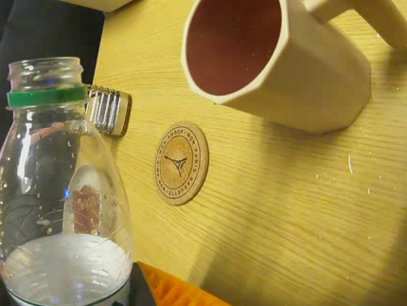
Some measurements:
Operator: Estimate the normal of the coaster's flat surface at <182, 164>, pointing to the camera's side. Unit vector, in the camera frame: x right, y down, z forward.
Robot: (-0.74, -0.21, -0.64)
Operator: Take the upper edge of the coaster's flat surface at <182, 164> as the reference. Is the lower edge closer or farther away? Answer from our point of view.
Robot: Closer.
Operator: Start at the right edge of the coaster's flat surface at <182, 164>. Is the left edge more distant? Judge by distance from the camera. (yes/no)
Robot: Yes.
